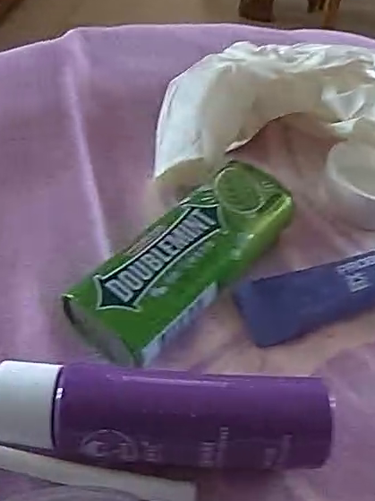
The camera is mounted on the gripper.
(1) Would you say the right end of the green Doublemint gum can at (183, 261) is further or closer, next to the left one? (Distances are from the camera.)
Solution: further
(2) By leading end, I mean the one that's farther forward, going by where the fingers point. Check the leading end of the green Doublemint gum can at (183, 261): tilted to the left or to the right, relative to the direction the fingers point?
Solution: right
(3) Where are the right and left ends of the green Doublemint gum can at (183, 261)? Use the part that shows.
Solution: (275, 176) and (90, 346)
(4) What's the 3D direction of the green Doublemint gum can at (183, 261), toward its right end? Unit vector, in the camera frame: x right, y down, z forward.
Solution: x=0.63, y=-0.57, z=0.53
